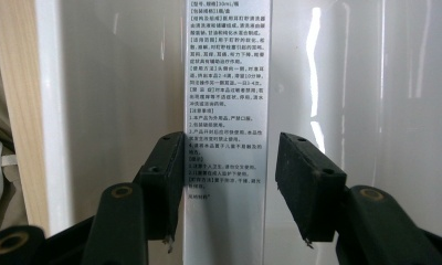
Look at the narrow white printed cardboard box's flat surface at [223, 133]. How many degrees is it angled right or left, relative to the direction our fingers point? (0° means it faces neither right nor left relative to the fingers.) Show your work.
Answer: Normal (right, down, forward): [0.00, 0.02, -1.00]
Fingers: [-0.06, -0.31, 0.95]
Result: 4° left
